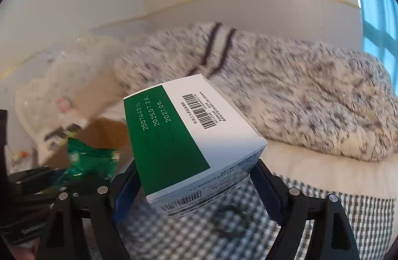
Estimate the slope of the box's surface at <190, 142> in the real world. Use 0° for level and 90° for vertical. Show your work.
Normal (right, down, forward): (-0.01, -0.59, -0.80)
Up: (-0.14, -0.78, -0.61)
Result: 17 degrees
